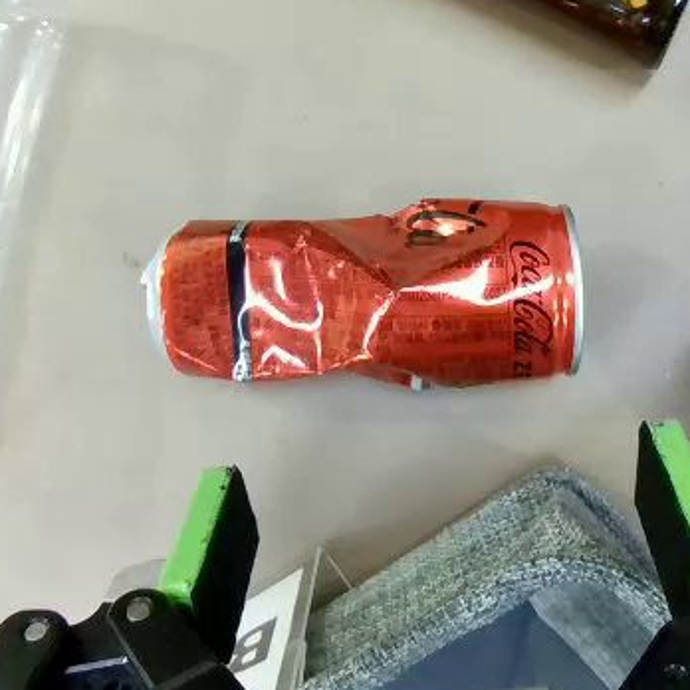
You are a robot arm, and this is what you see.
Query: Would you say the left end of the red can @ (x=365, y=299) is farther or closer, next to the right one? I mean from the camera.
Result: farther
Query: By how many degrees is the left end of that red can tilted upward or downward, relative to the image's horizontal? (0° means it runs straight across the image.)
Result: downward by 2°
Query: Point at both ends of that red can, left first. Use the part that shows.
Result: (x=148, y=305) and (x=582, y=292)
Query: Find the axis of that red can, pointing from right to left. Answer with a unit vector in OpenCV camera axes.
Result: [-0.98, 0.01, 0.22]
